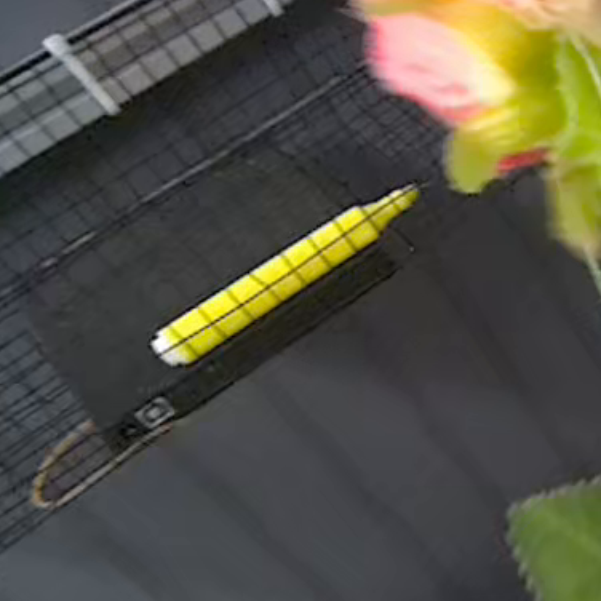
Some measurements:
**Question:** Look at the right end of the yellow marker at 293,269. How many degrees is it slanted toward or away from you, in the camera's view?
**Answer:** Away from me by 4°.

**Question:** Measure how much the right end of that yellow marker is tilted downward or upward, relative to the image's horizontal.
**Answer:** Upward by 33°.

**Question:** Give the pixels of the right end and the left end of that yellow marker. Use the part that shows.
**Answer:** 418,187 and 159,357

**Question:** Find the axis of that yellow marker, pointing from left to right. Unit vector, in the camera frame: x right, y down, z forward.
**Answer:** x=0.80, y=-0.59, z=0.06

